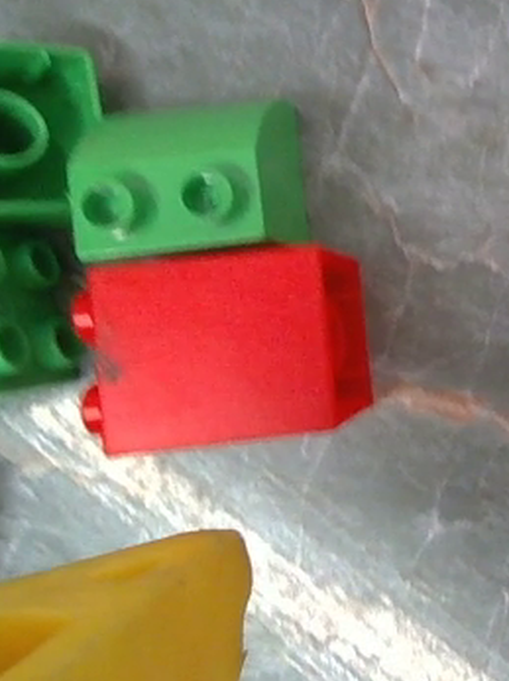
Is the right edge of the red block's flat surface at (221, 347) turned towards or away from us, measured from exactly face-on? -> Towards us
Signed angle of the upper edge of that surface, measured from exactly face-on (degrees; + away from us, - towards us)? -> -2
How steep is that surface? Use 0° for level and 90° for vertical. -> 1°
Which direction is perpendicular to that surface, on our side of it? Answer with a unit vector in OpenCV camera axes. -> (-0.31, 0.03, -0.95)
